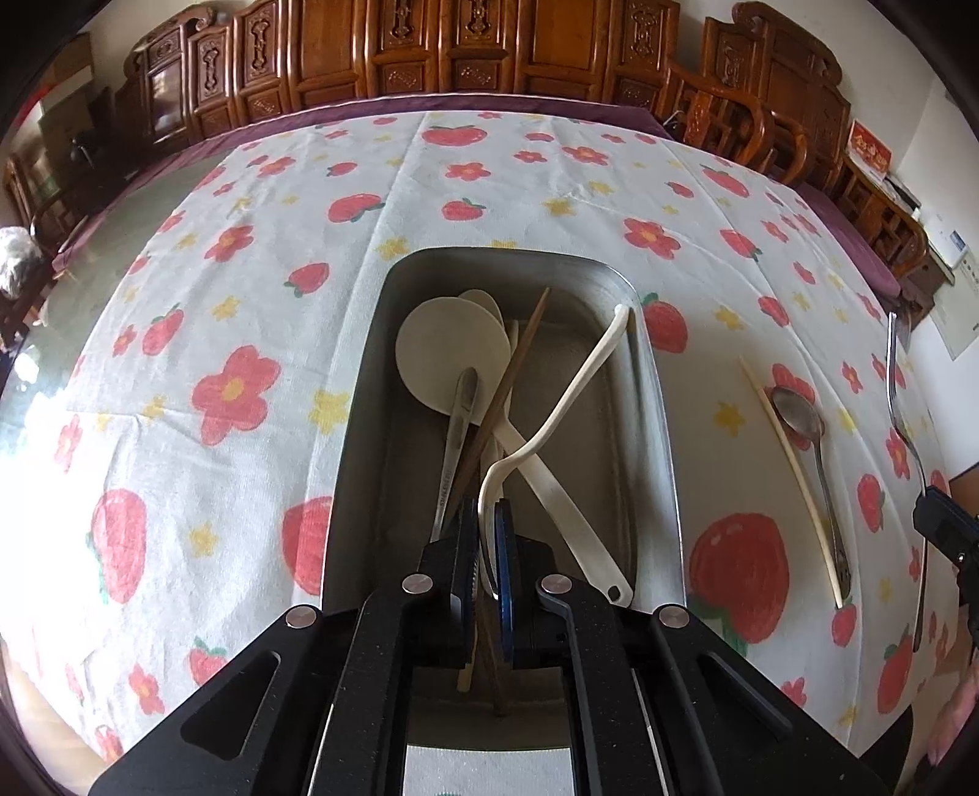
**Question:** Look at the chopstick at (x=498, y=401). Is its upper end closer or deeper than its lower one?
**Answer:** Deeper

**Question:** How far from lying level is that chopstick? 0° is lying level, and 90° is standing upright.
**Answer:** 9 degrees

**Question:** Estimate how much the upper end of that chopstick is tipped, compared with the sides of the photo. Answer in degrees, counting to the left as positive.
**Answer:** -25

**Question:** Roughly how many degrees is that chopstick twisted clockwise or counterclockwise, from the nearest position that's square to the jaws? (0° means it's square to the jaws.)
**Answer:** 27 degrees CW

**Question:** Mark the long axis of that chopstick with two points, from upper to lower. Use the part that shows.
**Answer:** (x=550, y=287) and (x=445, y=516)

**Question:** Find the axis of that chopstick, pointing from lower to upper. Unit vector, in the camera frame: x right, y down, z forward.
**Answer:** [0.40, -0.86, 0.32]

